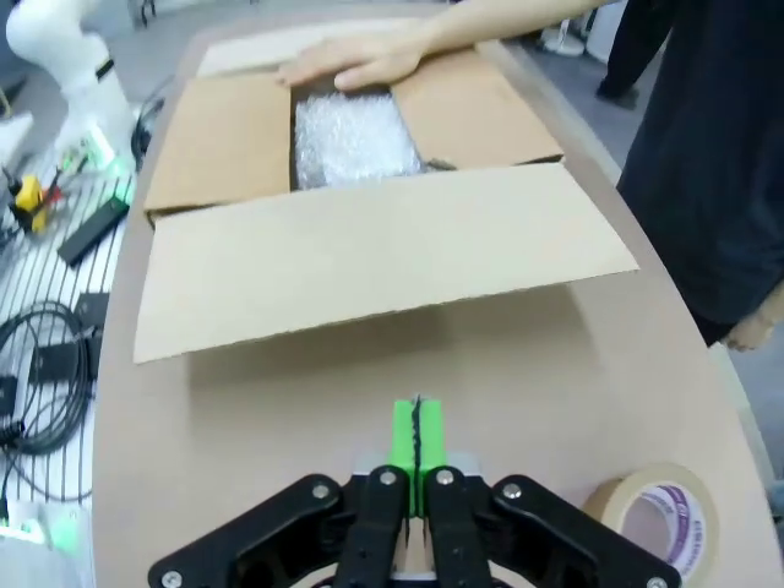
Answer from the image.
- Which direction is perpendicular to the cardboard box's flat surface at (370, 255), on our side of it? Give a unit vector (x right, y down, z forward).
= x=-0.01, y=-0.63, z=-0.78
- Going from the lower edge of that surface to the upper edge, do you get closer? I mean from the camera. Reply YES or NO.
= NO
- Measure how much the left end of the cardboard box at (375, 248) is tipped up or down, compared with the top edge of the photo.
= 10° down.
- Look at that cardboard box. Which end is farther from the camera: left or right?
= The right end.
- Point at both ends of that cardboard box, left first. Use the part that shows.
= (121, 301) and (632, 211)
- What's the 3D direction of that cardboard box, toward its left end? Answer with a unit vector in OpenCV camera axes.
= x=-0.97, y=0.18, z=-0.14
